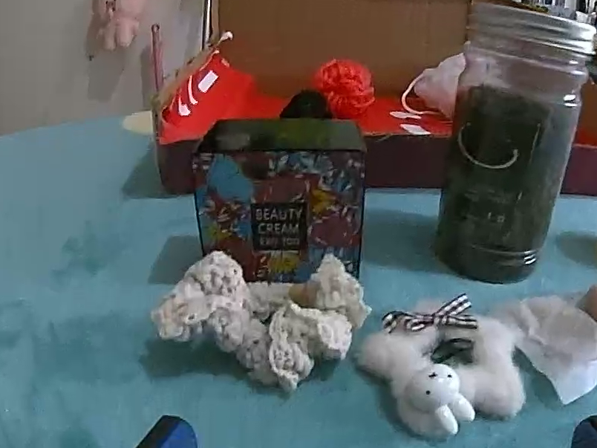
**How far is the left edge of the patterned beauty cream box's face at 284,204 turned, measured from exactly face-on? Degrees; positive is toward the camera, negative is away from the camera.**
-4

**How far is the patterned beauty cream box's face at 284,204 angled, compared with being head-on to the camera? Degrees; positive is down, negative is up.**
27

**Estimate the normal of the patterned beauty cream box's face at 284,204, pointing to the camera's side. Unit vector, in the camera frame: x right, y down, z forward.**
(-0.03, 0.50, -0.87)

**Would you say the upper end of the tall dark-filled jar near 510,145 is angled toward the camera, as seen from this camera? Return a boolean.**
true

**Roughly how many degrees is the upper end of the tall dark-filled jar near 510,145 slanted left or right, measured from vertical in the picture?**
12° right

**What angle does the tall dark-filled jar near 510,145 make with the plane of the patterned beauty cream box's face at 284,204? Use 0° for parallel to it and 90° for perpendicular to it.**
3°

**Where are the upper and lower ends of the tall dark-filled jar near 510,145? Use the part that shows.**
535,11 and 479,279

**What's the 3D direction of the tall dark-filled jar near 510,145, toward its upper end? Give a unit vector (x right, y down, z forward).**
(0.00, -0.89, -0.46)

